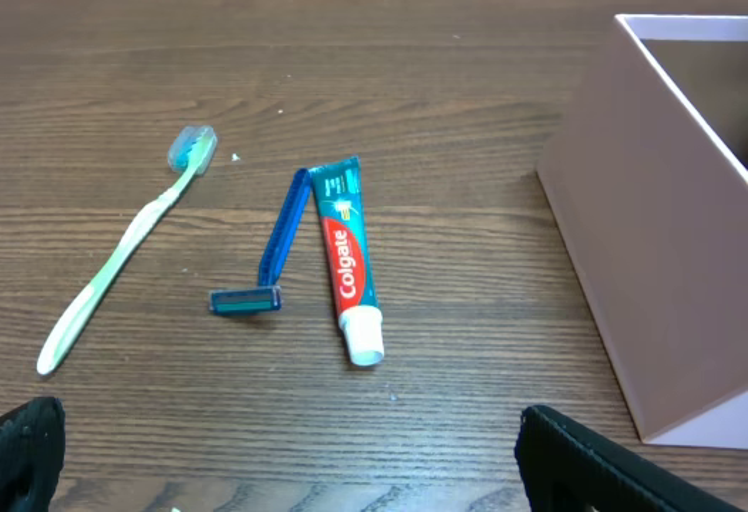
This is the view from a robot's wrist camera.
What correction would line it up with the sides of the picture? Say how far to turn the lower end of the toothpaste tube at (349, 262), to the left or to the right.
turn it left by 10 degrees
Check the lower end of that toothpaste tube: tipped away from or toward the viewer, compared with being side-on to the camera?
toward
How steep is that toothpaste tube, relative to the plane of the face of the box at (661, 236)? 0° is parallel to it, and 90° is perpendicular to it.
7 degrees
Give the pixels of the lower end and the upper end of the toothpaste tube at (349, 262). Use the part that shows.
(366, 365) and (331, 161)
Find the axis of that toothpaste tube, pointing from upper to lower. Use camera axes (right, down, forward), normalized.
[0.17, 0.77, -0.62]
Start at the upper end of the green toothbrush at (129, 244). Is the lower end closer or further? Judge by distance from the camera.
closer
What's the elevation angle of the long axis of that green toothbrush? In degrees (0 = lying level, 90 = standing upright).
2 degrees
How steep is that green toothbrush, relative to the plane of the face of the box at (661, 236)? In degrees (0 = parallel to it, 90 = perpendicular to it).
17 degrees
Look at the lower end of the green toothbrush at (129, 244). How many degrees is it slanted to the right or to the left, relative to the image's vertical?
left by 37 degrees
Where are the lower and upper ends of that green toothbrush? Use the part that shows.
(35, 371) and (215, 130)
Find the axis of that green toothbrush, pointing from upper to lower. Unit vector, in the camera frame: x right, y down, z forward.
[-0.26, 0.75, -0.61]
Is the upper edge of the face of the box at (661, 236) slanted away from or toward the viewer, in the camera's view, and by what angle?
away by 5 degrees
